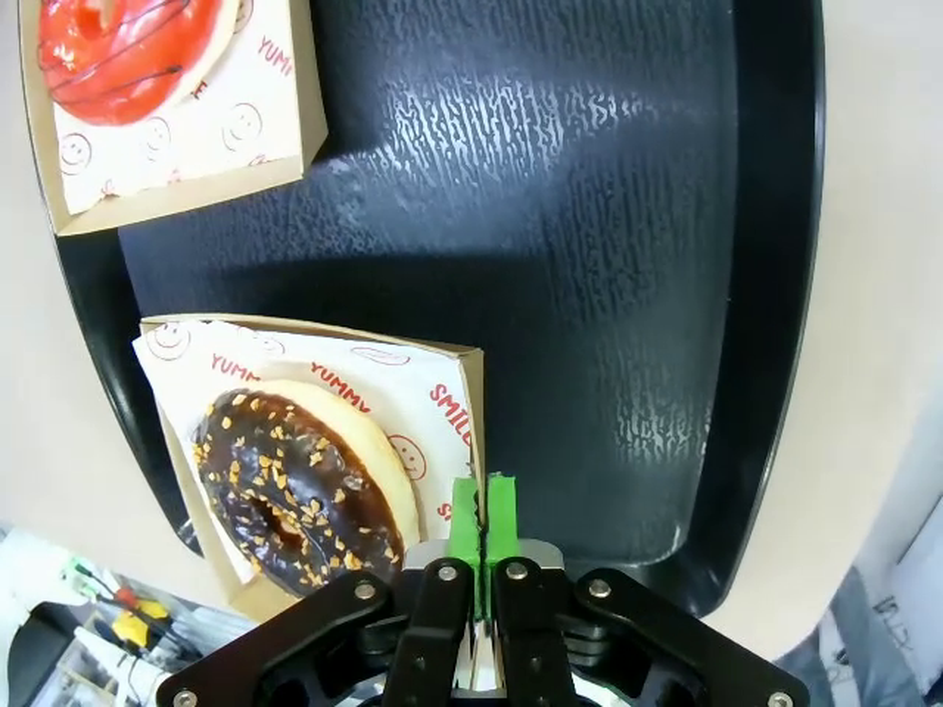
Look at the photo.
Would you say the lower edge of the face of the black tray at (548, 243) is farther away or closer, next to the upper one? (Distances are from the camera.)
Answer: Farther away.
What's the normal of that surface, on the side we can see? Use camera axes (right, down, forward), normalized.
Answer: [-0.19, 0.47, -0.86]
